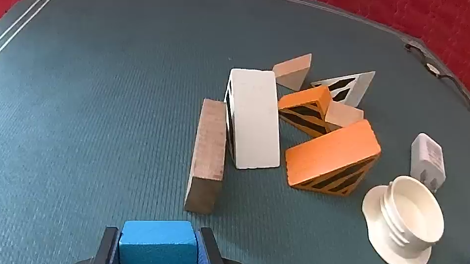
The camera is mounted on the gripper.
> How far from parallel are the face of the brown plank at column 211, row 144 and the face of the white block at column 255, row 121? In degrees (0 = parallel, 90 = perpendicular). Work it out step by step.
Normal (right, down, forward): [0.22, -0.72, -0.65]
Other normal: [0.32, -0.03, -0.95]
Result: 45 deg
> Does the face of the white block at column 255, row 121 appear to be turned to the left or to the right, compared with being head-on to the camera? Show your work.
Normal (right, down, forward): [0.32, -0.03, -0.95]
Result: right
